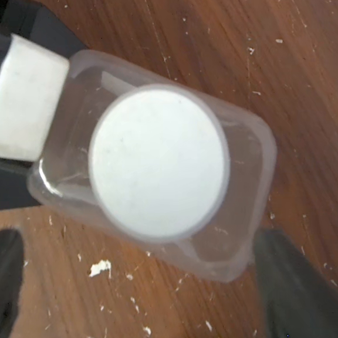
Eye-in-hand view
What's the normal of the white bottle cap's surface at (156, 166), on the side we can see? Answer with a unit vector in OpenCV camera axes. x=0.15, y=0.12, z=-0.98
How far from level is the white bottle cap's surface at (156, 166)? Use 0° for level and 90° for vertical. 7°
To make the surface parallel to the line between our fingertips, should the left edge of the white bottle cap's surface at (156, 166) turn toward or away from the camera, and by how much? turn it 2° away from the camera
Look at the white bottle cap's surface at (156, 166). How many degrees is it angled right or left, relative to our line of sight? 7° right
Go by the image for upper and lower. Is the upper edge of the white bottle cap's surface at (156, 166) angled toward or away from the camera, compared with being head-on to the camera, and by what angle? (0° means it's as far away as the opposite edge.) 7° toward the camera
